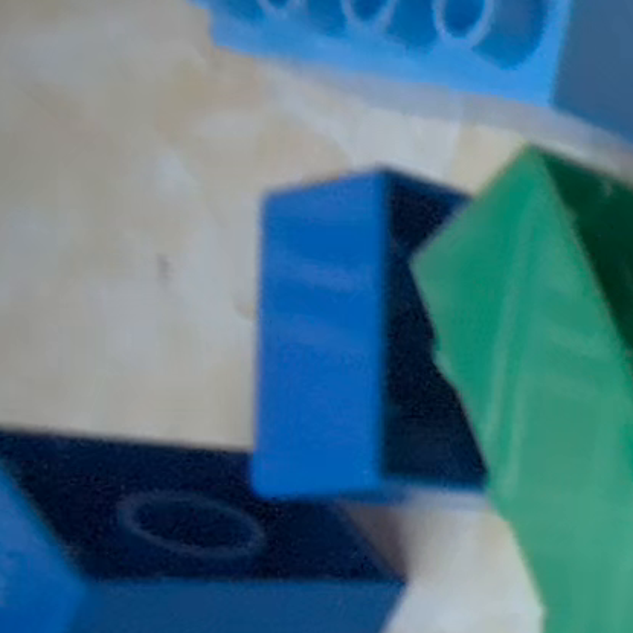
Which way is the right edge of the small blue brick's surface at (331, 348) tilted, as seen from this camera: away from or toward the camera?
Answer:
Toward the camera
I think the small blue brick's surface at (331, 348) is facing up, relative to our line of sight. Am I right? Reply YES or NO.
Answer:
YES
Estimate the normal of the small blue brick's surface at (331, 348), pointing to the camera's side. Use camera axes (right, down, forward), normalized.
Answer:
(-0.86, -0.16, -0.48)
